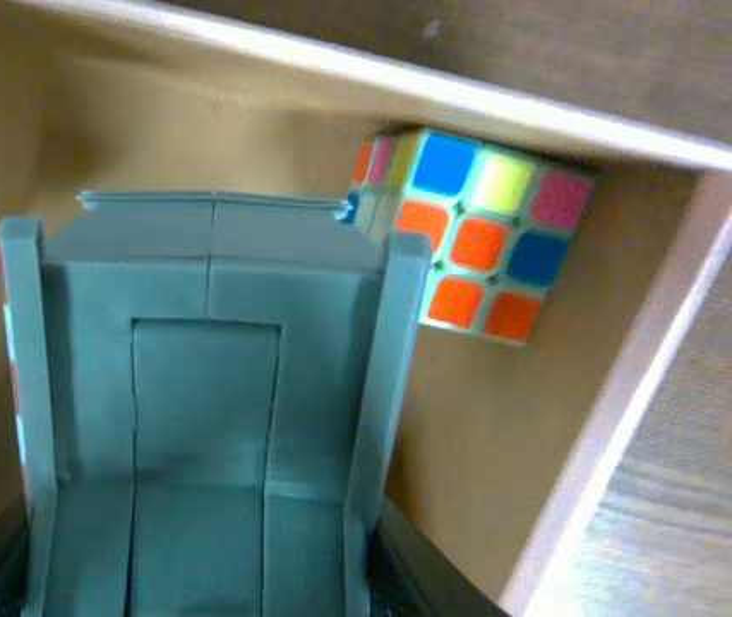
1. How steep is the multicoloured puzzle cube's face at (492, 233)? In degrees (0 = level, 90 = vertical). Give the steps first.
Normal (right, down, forward): x=0.27, y=0.30, z=-0.91
Up: x=0.28, y=0.27, z=-0.92
Result: 2°
